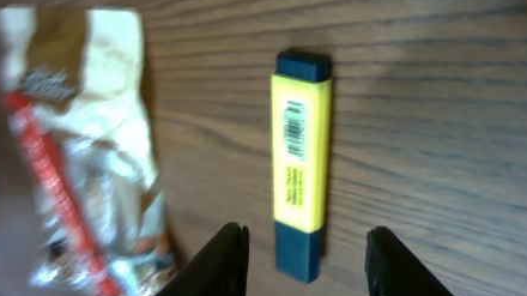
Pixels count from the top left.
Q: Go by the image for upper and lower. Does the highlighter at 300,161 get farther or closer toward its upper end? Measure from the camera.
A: Closer
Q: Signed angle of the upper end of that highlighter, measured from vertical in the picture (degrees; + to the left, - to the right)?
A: 0
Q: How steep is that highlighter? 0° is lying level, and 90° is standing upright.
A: 1 degree
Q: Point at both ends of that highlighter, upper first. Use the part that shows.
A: 300,51 and 299,282
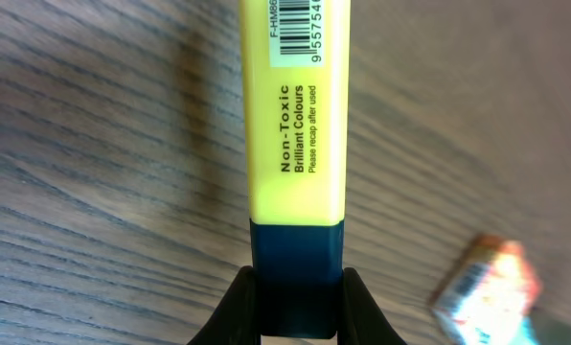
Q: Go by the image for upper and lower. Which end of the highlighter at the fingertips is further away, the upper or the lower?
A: The lower end
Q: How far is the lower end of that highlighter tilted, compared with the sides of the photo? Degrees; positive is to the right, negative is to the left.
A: 2
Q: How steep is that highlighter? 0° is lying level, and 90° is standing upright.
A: 3 degrees
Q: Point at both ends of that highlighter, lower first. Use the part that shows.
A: 303,338 and 294,0
